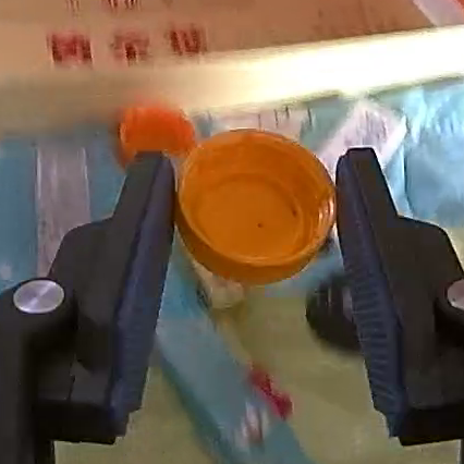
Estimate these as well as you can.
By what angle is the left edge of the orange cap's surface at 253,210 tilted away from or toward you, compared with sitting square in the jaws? 11 degrees toward
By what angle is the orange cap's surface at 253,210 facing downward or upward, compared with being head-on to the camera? 23 degrees up
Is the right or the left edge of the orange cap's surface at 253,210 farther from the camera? right
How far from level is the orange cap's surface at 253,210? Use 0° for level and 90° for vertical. 14 degrees
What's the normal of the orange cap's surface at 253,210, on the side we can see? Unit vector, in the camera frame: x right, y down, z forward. x=0.17, y=-0.35, z=-0.92
